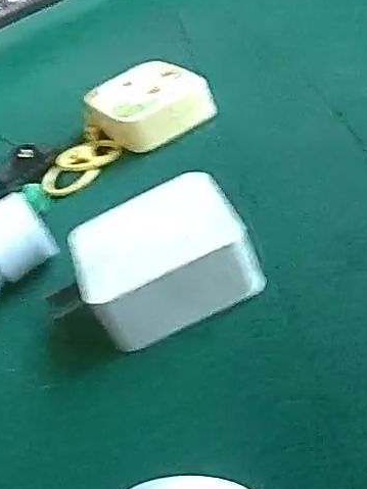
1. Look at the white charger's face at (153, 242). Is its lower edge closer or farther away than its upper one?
closer
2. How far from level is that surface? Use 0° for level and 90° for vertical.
2°
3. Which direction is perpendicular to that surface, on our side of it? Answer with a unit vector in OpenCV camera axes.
(-0.32, -0.72, -0.62)
